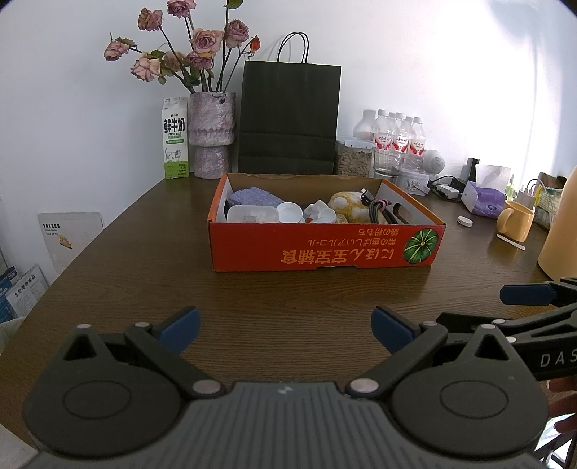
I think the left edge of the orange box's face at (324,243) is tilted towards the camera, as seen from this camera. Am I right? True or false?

True

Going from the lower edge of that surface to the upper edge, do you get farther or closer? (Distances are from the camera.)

Closer

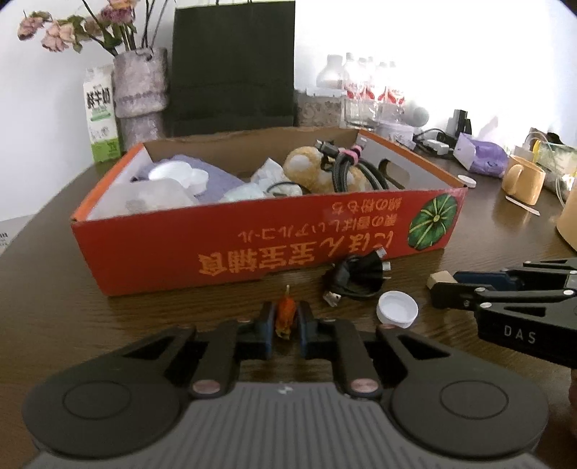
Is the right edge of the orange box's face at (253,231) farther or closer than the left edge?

Farther

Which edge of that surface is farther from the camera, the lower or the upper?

Lower

